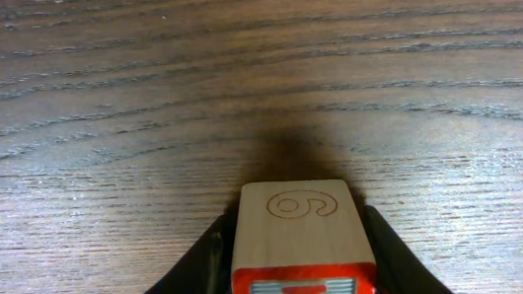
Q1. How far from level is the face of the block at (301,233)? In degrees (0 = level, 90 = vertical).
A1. 82°

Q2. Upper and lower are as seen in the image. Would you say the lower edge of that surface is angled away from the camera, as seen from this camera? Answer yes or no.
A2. No

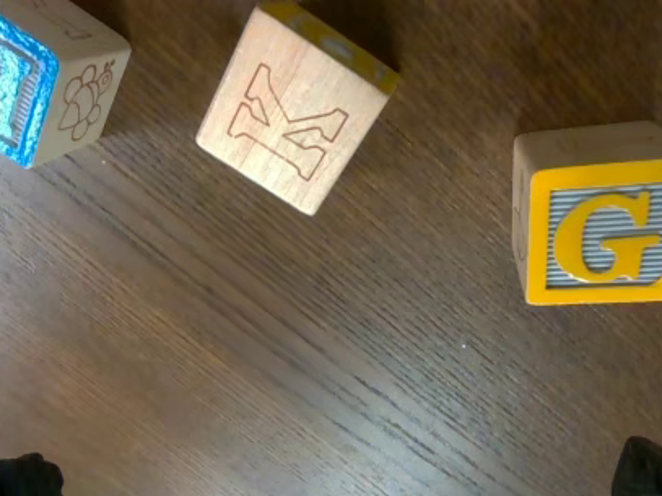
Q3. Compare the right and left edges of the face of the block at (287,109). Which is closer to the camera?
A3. Right

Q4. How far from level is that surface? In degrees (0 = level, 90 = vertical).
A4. 1°

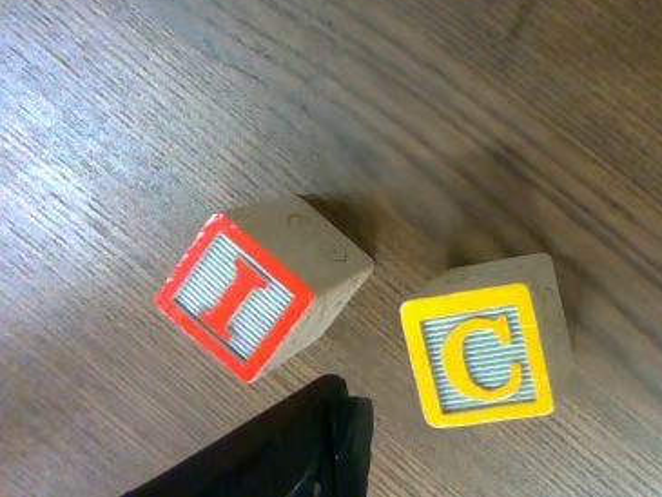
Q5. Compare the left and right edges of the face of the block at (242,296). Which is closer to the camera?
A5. Right

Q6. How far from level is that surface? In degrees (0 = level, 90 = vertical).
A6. 2°

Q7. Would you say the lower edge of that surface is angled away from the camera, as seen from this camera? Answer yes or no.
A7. Yes

